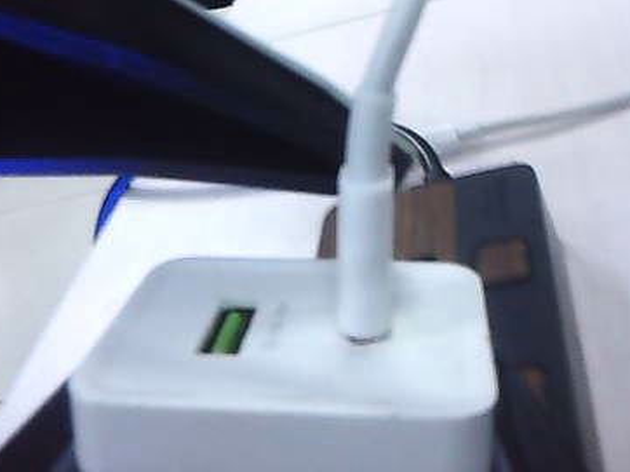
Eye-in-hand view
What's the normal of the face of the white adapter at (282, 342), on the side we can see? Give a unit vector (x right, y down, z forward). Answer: (-0.03, -0.86, -0.51)
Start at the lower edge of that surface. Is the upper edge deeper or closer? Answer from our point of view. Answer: deeper
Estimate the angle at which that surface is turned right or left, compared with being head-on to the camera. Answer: 5° left
